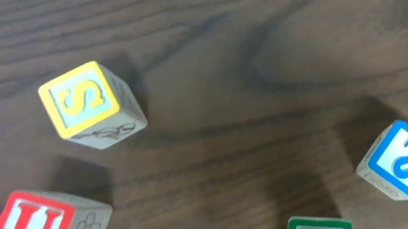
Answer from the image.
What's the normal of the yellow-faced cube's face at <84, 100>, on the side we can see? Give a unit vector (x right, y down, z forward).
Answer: [-0.27, -0.27, -0.92]
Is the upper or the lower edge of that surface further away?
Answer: The upper edge.
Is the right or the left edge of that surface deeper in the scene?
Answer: The left edge.
